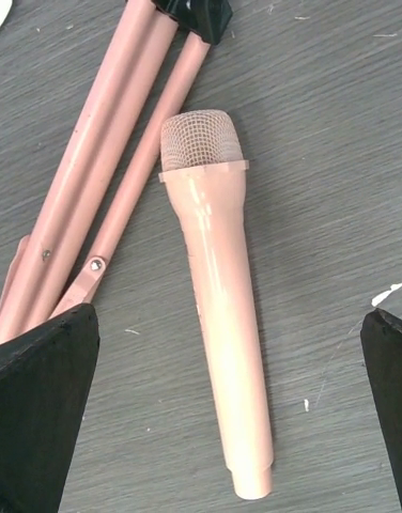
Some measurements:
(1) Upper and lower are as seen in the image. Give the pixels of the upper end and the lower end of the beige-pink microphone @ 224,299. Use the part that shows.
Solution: 193,111 and 257,499
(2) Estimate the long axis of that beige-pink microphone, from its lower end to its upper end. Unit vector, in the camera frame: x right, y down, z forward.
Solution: x=-0.17, y=-0.97, z=-0.19
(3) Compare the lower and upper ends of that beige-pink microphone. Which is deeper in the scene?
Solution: the lower end
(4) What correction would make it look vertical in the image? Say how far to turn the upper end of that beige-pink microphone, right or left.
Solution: turn it right by 9°
